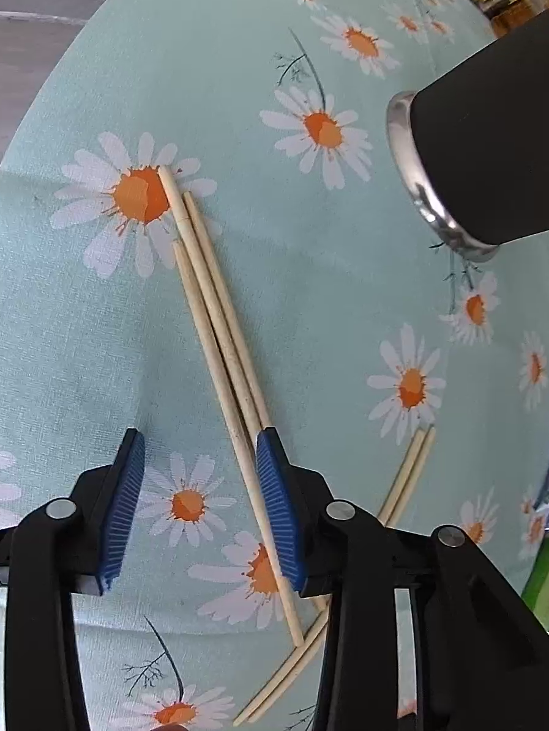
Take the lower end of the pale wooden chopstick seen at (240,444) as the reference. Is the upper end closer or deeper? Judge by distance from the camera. Closer
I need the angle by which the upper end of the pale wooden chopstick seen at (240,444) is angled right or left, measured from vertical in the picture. Left by 17°
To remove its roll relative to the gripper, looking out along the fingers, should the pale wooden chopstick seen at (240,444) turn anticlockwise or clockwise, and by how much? Turn it clockwise by 18°
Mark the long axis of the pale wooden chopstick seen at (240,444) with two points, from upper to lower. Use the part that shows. (177,240) and (300,645)
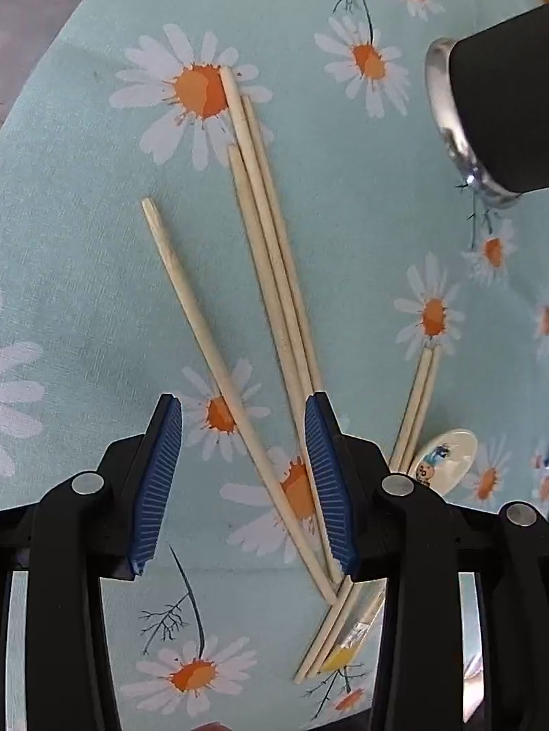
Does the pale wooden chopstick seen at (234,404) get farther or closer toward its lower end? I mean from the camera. Farther
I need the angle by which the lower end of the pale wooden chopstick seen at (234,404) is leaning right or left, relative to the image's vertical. Right by 25°
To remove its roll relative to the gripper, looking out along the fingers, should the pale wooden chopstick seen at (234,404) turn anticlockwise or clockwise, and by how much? Turn it clockwise by 23°
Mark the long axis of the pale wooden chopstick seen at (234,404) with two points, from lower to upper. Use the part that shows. (332,604) and (145,198)
